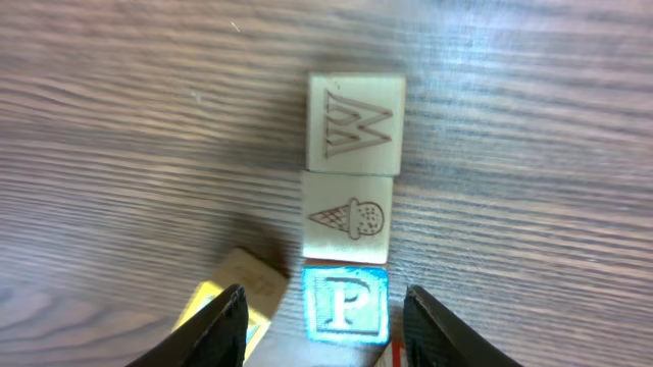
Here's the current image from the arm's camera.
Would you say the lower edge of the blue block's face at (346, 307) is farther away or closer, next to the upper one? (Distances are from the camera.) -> Farther away
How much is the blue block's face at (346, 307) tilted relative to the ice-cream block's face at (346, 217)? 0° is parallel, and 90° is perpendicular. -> 2°
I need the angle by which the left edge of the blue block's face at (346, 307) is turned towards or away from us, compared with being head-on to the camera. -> 5° away from us
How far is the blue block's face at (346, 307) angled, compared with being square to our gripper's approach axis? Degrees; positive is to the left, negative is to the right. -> 8
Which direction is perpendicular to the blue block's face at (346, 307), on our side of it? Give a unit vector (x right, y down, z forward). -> (-0.13, 0.24, -0.96)
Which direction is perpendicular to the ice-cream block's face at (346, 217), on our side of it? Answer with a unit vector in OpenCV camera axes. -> (-0.14, 0.21, -0.97)
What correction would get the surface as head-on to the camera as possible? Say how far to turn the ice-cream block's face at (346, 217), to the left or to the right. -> Turn it 5° to the right
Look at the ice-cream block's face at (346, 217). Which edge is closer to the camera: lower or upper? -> The upper edge
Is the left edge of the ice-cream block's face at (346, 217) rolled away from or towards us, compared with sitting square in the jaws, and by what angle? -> 8° away from us
